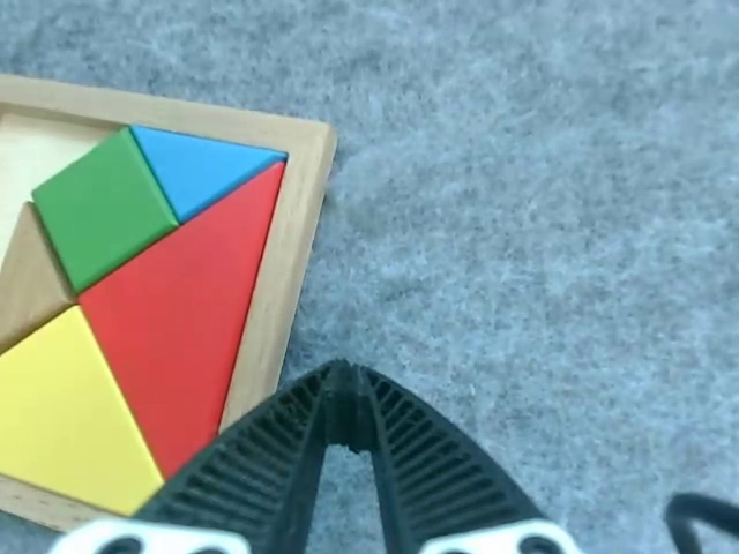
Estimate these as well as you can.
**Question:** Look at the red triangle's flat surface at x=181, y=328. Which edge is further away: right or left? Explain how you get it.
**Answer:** Normal (right, down, forward): x=-0.15, y=-0.14, z=-0.98
Result: the left edge

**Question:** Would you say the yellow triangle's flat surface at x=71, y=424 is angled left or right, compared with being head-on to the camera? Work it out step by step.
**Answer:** Normal (right, down, forward): x=-0.19, y=-0.13, z=-0.97
Result: left

